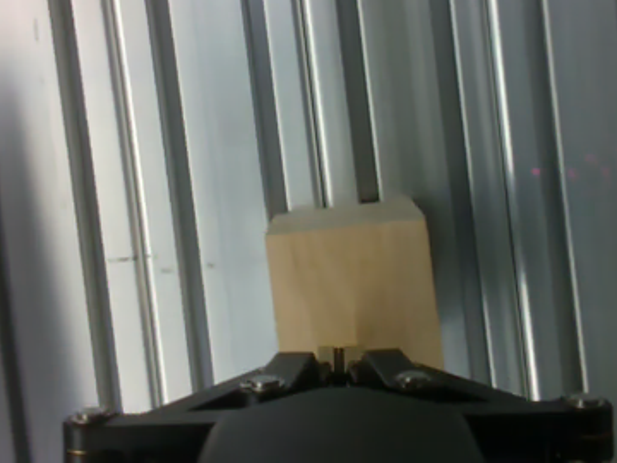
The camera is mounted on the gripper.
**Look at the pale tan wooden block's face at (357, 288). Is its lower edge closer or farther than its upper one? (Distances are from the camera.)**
farther

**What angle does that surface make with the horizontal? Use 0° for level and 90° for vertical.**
3°

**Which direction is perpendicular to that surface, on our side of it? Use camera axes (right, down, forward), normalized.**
x=-0.05, y=0.10, z=-0.99

